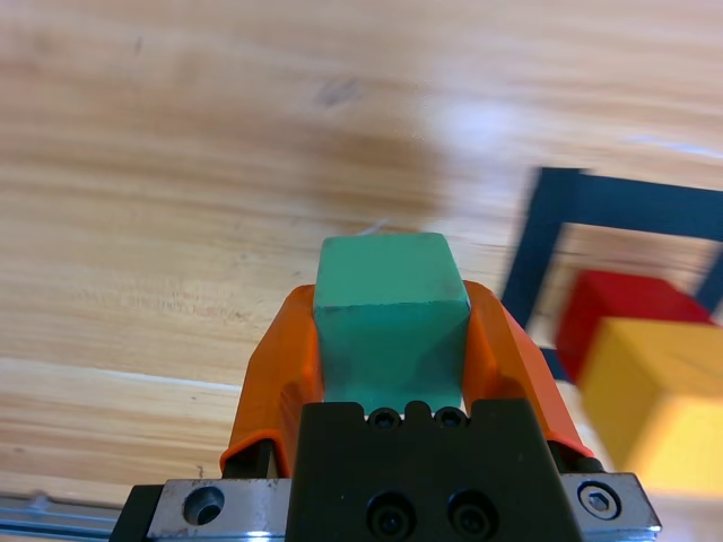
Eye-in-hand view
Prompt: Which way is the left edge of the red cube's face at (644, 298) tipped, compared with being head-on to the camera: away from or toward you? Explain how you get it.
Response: Normal (right, down, forward): [0.11, -0.87, -0.47]
Result: Toward me.

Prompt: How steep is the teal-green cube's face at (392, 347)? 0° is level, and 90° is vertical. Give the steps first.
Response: Normal (right, down, forward): [0.00, 0.42, -0.91]
Up: [-0.03, 0.47, -0.88]
Result: 4°.

